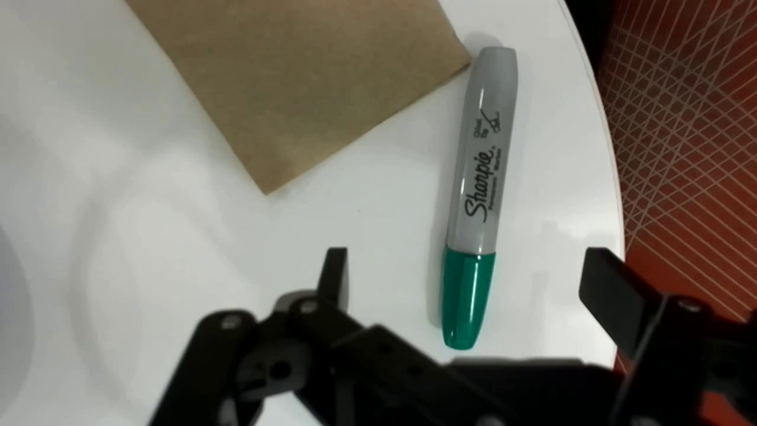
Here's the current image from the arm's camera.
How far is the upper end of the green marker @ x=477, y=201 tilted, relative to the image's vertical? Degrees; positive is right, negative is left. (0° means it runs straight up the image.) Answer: 7
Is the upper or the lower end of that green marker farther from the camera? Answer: lower
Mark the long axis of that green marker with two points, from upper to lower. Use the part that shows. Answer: x=497, y=46 and x=457, y=350
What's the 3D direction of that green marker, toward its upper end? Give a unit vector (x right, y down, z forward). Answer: x=0.07, y=-0.96, z=-0.25
